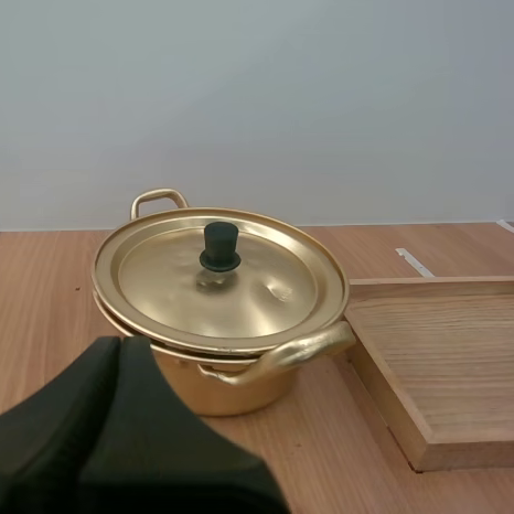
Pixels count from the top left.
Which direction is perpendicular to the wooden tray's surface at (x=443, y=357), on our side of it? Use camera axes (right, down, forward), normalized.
[0.12, -0.85, -0.51]
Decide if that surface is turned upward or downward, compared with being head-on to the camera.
up
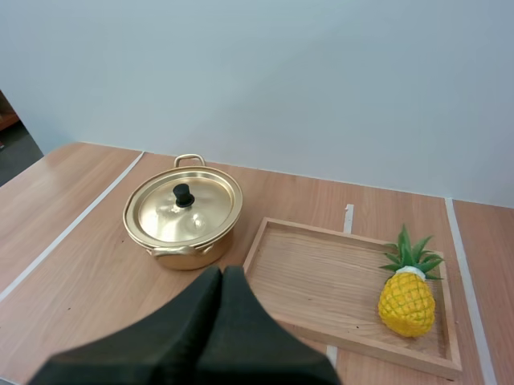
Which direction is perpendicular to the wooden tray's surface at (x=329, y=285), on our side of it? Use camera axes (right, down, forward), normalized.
[-0.04, -0.76, -0.65]
